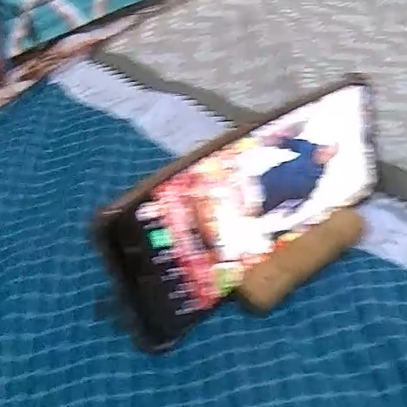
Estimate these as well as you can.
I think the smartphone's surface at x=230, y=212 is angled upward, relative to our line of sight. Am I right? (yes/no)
no
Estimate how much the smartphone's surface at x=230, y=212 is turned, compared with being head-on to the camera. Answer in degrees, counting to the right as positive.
34
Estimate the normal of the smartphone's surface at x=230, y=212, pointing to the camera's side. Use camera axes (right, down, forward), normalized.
(0.50, 0.21, -0.84)
